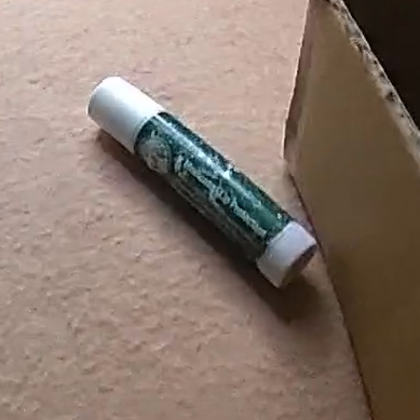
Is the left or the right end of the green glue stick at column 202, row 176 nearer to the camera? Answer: the right end
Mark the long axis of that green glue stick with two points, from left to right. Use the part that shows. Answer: column 92, row 89 and column 304, row 273
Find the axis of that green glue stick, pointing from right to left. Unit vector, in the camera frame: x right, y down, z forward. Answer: [-0.71, -0.62, 0.33]
